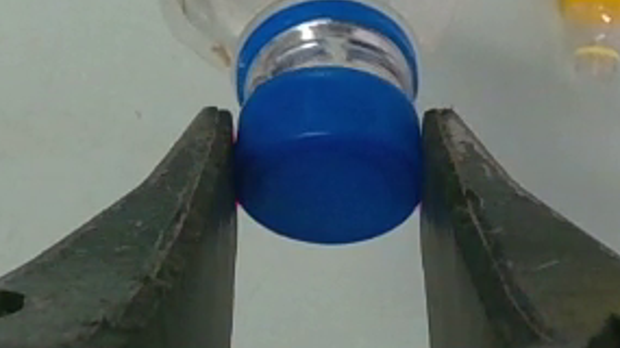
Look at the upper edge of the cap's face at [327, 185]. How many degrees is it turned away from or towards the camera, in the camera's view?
towards by 42°

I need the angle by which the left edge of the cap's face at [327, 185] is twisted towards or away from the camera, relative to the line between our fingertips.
away by 1°

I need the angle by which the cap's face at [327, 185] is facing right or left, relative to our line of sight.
left by 2°

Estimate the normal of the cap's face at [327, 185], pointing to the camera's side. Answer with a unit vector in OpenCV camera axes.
[-0.04, 0.66, -0.75]

